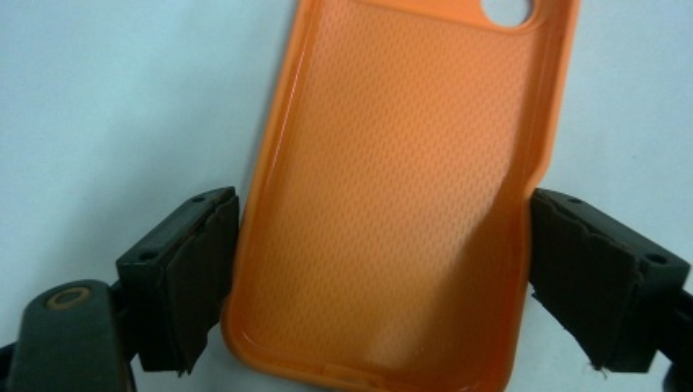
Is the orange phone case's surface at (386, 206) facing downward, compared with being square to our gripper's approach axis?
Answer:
nope
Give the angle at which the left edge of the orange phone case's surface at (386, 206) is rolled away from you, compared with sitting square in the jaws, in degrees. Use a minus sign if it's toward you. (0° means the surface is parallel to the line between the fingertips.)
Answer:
0
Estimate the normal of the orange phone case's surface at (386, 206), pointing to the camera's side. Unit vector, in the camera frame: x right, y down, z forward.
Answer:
x=0.00, y=-0.13, z=-0.99
